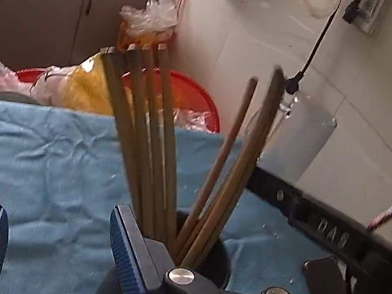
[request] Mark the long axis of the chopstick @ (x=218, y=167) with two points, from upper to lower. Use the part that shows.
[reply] (x=253, y=77) and (x=174, y=253)
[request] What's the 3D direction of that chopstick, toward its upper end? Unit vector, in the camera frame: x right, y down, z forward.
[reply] x=0.42, y=-0.90, z=0.10
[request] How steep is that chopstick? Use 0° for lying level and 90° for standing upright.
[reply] 52 degrees
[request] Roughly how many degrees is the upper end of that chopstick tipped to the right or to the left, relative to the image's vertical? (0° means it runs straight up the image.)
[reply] To the right by 24 degrees
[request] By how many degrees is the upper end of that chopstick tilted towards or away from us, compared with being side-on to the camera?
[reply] Away from us by 5 degrees
